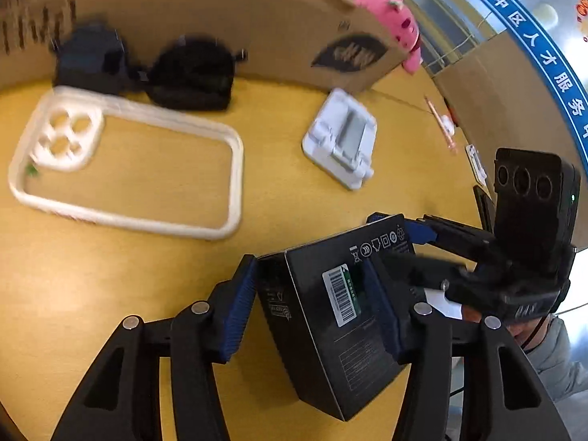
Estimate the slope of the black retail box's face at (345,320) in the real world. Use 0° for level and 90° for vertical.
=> 3 degrees
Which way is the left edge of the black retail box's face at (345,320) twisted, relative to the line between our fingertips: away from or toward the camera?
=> toward
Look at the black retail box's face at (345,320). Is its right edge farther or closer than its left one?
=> farther
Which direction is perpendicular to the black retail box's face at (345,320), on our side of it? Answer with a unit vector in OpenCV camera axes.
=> x=0.54, y=-0.24, z=-0.81
